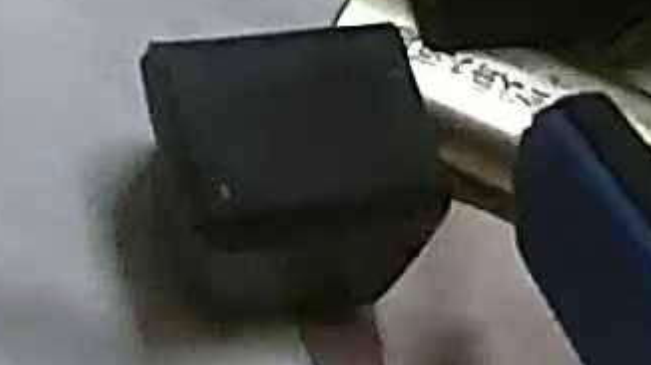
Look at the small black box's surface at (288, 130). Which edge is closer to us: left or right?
Left
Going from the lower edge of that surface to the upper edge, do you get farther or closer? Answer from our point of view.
Farther
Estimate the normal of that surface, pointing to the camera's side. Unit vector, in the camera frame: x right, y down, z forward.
x=0.36, y=-0.38, z=-0.85
